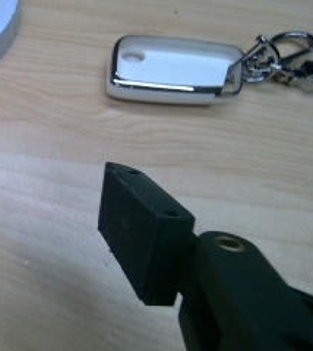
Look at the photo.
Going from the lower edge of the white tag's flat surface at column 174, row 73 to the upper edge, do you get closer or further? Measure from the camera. Further
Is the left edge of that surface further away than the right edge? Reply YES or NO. NO
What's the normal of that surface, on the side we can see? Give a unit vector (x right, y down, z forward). (0.33, -0.45, -0.83)
